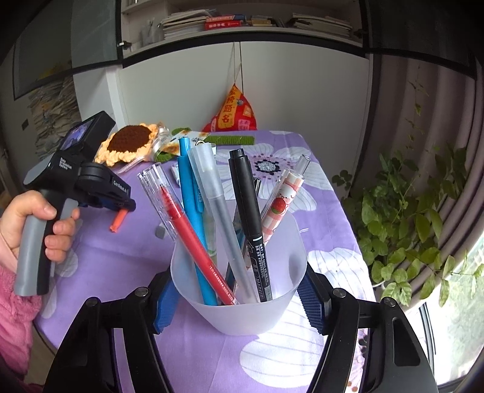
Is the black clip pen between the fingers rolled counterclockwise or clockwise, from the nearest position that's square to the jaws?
Counterclockwise
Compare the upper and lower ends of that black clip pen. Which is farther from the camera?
The lower end
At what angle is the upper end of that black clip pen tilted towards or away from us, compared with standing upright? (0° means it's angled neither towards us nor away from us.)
24 degrees away from us
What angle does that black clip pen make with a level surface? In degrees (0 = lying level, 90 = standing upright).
64 degrees
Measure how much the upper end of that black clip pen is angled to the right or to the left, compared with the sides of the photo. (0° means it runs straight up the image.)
11 degrees to the left
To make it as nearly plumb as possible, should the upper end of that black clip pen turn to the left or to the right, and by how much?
Turn it 11 degrees to the right
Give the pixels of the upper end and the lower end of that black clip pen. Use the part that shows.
x=237, y=149 and x=266, y=301
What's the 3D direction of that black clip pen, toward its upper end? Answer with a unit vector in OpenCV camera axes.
x=-0.19, y=-0.95, z=-0.23
